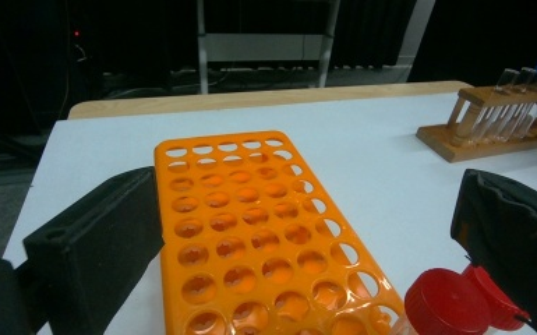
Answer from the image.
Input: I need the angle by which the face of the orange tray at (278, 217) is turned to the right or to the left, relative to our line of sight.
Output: 8° right.
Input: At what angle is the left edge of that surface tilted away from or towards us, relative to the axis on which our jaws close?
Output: 6° towards.
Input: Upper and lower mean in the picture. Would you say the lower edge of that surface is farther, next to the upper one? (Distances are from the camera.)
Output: No.
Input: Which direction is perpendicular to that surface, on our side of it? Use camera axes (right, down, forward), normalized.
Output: (0.08, -0.80, -0.59)
